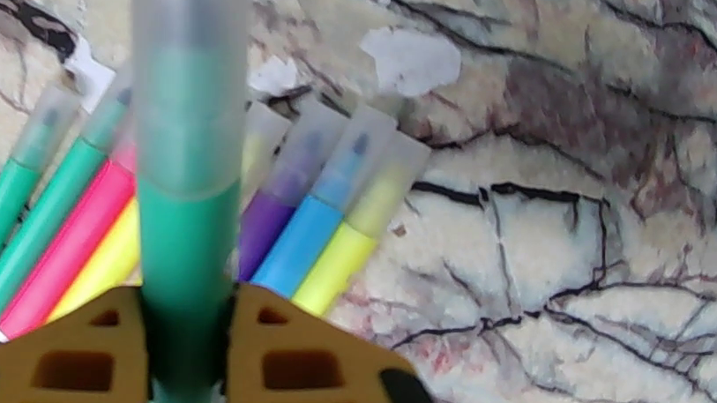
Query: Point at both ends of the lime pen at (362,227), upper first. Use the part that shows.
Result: (414,139) and (306,311)
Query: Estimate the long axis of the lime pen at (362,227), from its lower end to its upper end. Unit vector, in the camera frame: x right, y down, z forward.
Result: (0.50, -0.86, -0.09)
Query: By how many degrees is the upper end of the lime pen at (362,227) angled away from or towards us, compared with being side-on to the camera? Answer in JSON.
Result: {"direction": "towards", "degrees": 7}
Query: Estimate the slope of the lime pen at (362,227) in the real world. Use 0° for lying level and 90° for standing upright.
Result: 2 deg.
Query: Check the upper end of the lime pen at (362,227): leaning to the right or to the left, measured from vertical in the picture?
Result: Right.
